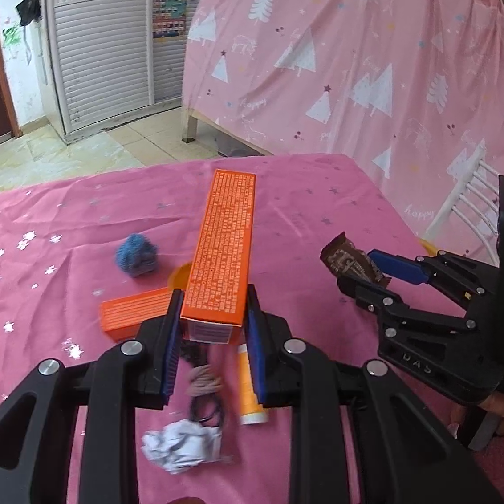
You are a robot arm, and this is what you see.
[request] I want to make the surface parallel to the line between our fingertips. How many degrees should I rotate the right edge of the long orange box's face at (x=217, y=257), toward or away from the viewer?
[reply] turn it toward the viewer by 1 degree
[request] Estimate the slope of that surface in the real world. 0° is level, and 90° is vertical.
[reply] 4 degrees
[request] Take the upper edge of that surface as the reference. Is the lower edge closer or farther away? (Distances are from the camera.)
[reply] closer
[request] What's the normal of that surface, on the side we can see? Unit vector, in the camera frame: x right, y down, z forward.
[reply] x=0.15, y=-0.57, z=-0.81
